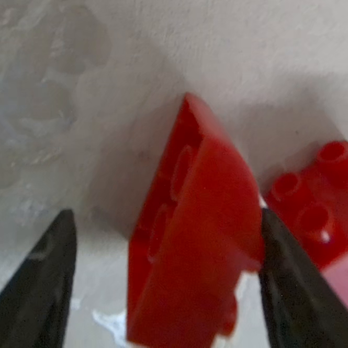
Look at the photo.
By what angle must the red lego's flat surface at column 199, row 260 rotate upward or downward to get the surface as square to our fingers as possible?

turn it downward by 27 deg

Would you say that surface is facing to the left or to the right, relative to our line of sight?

to the right

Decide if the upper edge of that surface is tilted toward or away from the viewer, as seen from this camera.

toward the viewer

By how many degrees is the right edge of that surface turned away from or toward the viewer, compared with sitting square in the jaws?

away from the viewer by 3 deg

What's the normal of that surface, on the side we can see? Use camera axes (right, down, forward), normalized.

(0.09, 0.36, -0.93)

